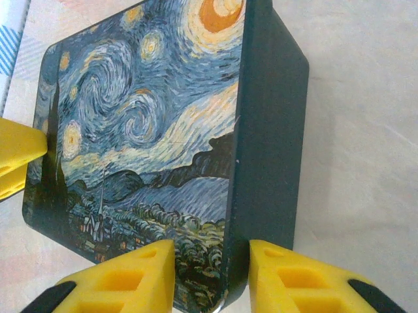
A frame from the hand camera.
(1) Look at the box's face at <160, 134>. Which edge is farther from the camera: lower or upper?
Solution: upper
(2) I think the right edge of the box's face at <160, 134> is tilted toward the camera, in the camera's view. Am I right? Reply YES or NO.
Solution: YES
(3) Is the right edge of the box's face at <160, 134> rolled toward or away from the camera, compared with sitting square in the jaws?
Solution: toward
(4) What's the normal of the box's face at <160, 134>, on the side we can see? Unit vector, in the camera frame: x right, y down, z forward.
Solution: x=-0.59, y=-0.09, z=-0.81
